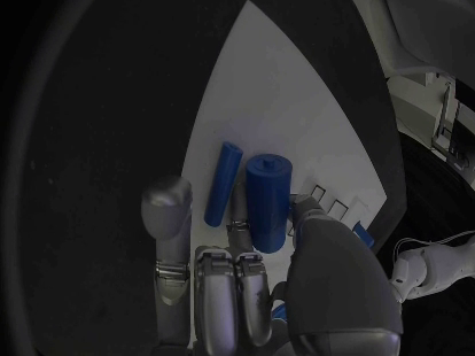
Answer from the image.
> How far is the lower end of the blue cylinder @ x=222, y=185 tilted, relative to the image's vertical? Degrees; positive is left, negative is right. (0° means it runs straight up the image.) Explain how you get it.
Ends: lower x=211, y=225; upper x=234, y=145
Result: 16
